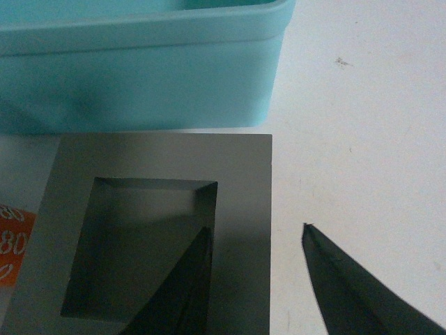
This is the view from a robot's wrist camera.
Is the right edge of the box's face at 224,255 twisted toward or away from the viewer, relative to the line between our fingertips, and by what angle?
6° toward.
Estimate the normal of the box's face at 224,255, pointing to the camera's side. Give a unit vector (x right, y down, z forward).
x=-0.09, y=-0.39, z=-0.92
